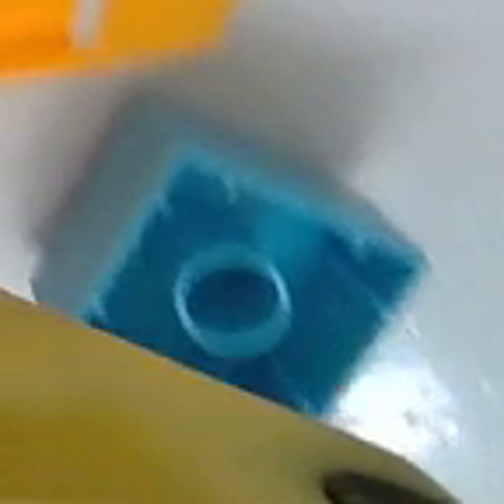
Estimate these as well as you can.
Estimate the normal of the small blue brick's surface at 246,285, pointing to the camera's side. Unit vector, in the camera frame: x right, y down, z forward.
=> x=0.23, y=0.36, z=-0.91
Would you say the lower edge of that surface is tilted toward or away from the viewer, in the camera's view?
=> Away
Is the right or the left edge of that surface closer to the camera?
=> Left
